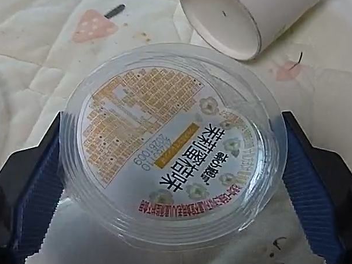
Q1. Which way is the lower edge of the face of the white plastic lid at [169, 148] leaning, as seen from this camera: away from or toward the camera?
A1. toward

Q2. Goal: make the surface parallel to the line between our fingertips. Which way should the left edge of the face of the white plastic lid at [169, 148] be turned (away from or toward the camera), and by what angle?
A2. turn it away from the camera by 4 deg

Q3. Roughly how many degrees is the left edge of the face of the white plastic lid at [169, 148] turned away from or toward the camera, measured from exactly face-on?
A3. toward by 5 deg

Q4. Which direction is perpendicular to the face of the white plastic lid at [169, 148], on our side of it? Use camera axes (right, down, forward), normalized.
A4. x=0.09, y=-0.45, z=-0.89

